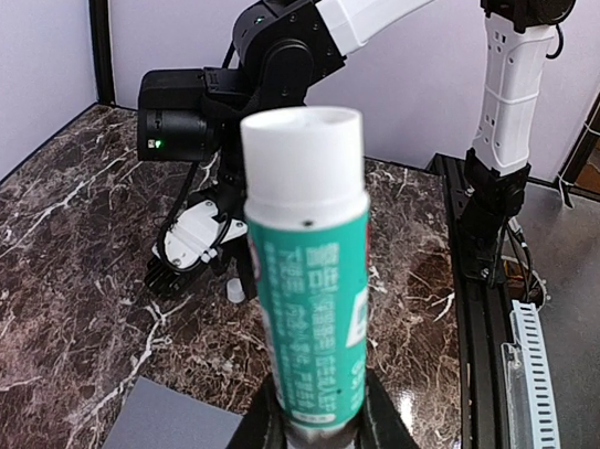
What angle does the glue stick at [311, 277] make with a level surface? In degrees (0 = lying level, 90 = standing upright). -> 67°
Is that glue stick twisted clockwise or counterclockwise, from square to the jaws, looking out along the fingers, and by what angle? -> 3° CCW
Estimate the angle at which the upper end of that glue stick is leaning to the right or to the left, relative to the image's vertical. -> 6° left
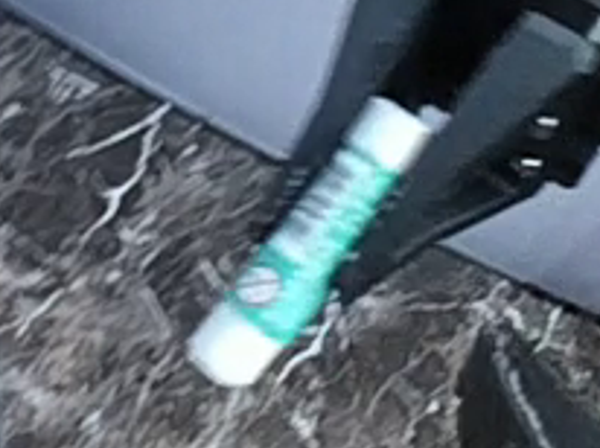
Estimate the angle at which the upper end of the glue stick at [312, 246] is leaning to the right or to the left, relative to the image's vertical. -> 35° right
